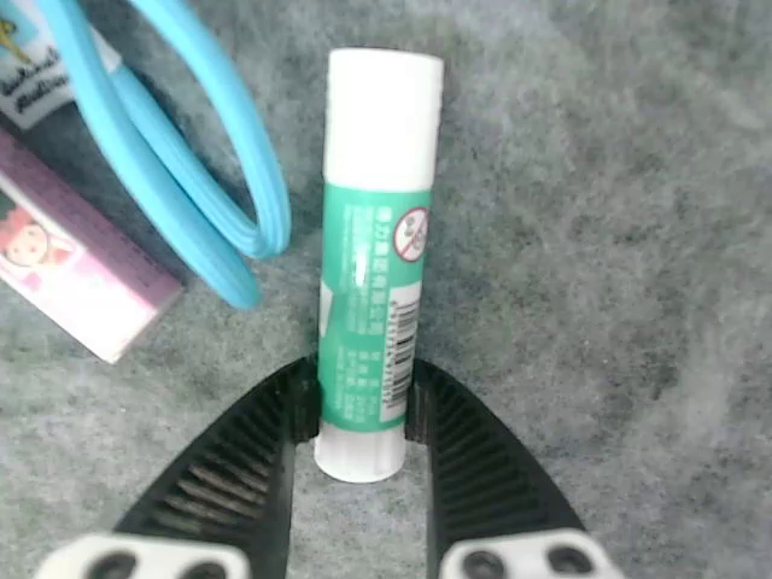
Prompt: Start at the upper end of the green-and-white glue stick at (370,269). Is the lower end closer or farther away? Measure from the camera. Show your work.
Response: Ends: lower (363,483); upper (377,49)
Axis, upper to lower (right, down, forward): [-0.04, 0.97, 0.25]
Result: farther away

